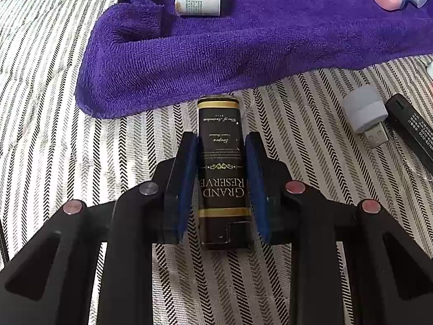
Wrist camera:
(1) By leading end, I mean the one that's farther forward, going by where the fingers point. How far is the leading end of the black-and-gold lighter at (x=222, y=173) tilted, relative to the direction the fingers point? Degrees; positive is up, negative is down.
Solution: 40
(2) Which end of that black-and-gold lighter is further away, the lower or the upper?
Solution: upper
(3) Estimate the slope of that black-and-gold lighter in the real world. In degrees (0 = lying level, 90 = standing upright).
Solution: 4 deg
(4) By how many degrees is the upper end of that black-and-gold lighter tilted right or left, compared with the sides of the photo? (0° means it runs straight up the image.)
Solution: left by 2 deg
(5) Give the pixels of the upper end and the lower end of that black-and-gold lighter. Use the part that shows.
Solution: (x=220, y=95) and (x=224, y=251)
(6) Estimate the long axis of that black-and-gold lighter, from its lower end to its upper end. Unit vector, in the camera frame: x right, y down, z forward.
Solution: (-0.02, -0.97, 0.25)
